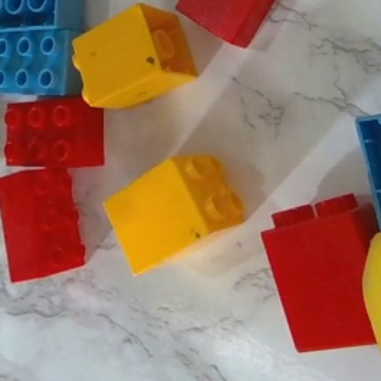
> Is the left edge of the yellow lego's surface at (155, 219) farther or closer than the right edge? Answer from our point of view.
farther
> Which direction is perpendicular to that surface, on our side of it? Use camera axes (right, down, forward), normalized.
(-0.48, 0.09, -0.87)
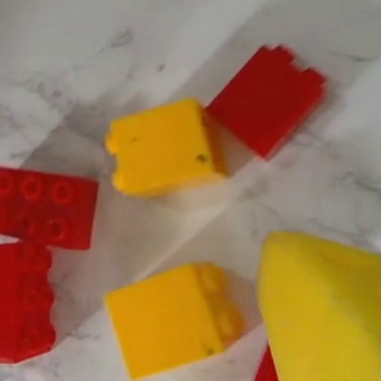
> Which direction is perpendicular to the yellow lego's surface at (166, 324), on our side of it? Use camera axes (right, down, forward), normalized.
(-0.25, -0.08, -0.96)
